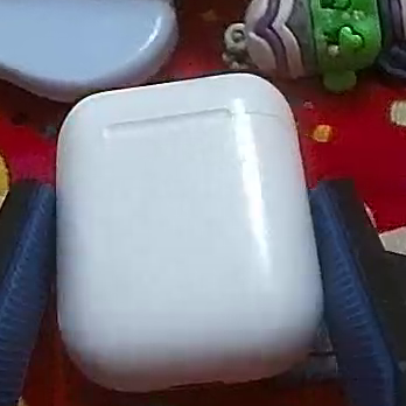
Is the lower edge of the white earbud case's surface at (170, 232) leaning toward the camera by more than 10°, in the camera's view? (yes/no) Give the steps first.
Normal (right, down, forward): x=-0.15, y=-0.37, z=-0.92
Result: yes
